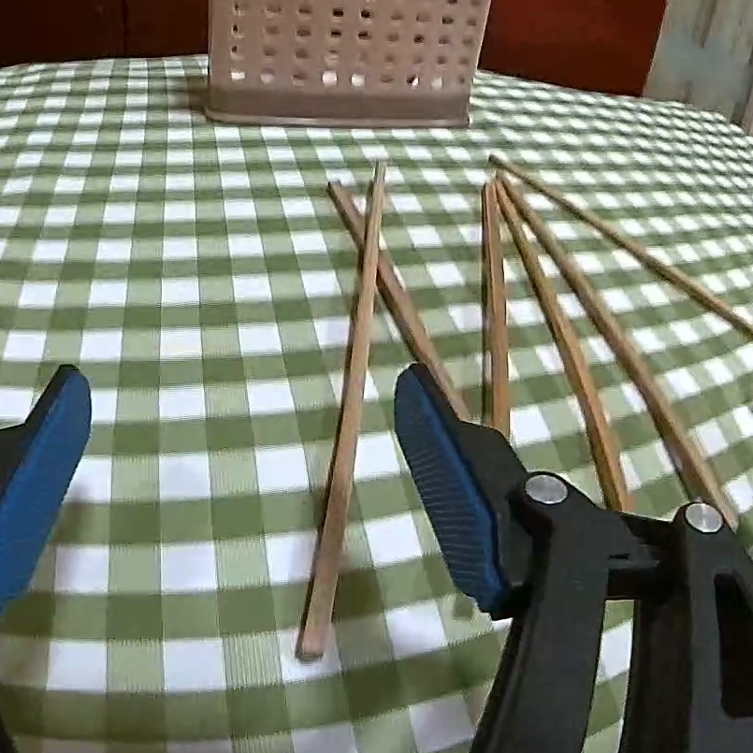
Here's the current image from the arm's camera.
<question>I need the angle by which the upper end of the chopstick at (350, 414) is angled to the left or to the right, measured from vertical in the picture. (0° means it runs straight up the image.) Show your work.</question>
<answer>Ends: upper (378, 161); lower (306, 661)
Result: right by 8°</answer>
